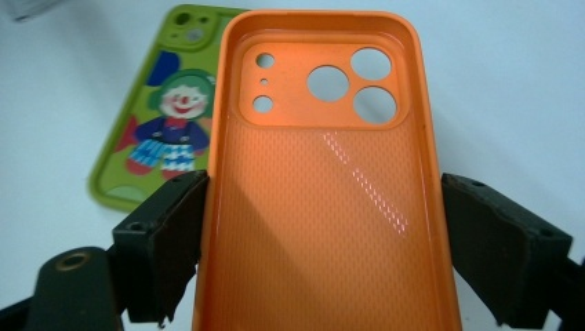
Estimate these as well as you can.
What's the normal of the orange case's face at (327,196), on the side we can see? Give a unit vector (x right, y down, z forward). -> x=0.00, y=-0.34, z=-0.94
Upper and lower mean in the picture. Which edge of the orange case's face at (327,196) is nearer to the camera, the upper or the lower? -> lower
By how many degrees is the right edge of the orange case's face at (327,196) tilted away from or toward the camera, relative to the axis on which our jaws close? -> 0°
